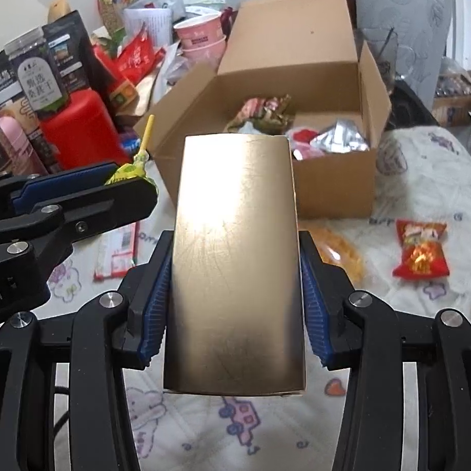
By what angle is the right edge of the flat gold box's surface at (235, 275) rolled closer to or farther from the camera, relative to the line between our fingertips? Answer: closer by 3°
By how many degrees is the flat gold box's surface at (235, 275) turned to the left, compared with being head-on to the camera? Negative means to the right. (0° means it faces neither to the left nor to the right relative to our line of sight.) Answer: 2
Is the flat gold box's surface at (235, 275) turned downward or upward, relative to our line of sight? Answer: up
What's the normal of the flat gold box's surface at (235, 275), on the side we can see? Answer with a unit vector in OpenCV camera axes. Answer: (-0.04, -0.35, -0.93)
